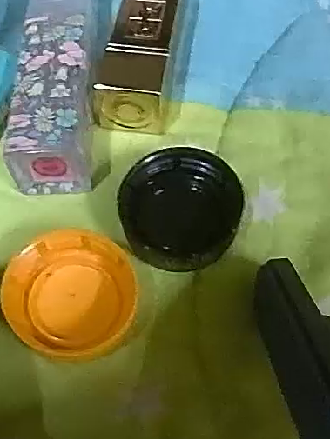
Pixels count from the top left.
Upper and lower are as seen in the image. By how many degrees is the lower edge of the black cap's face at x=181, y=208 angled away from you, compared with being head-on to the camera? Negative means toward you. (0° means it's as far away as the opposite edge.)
-21
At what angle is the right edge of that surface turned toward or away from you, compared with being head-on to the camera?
toward by 1 deg
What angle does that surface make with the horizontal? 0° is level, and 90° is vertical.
7 deg
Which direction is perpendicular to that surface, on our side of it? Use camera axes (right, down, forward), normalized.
x=-0.04, y=-0.34, z=-0.94
